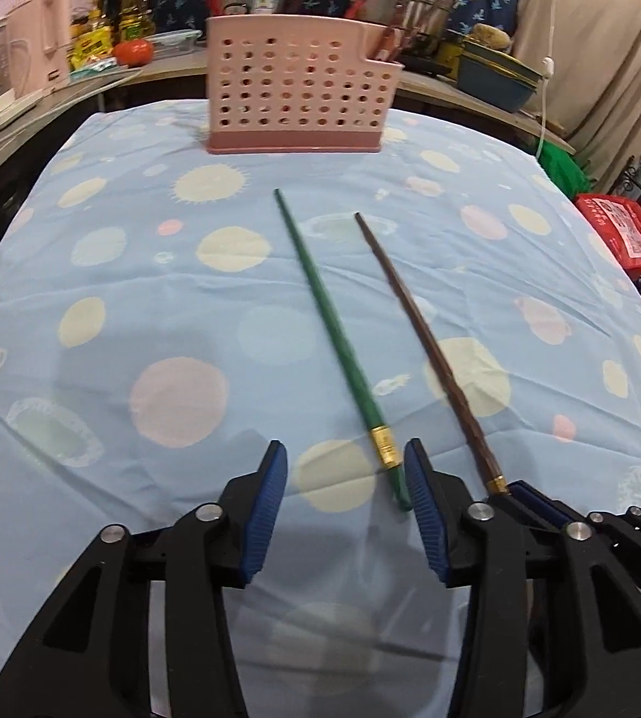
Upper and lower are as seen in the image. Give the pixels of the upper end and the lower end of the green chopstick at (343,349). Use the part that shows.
(276,189) and (410,510)
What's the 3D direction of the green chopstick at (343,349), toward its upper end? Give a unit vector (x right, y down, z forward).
x=-0.31, y=-0.82, z=0.48
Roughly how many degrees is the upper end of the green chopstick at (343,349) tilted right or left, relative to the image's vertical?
left by 23 degrees
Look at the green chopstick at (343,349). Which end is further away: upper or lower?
upper
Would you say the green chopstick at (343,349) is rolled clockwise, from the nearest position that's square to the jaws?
no
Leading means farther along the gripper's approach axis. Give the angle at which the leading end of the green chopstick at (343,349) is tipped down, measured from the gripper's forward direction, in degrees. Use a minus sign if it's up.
-45
